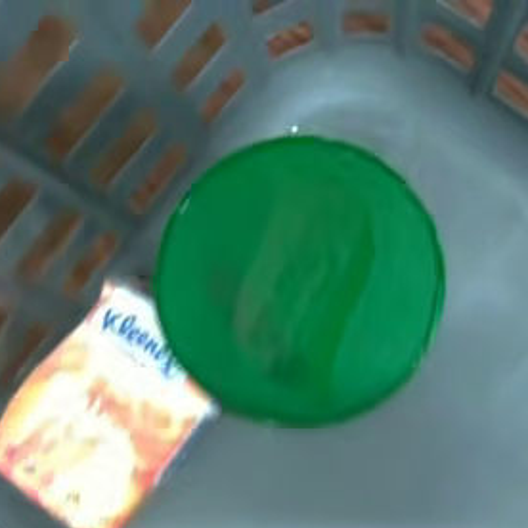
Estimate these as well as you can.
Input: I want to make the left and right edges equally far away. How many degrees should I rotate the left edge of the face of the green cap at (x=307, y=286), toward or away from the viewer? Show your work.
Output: Normal (right, down, forward): [-0.21, -0.09, -0.97]
Result: Turn it toward the viewer by 8°
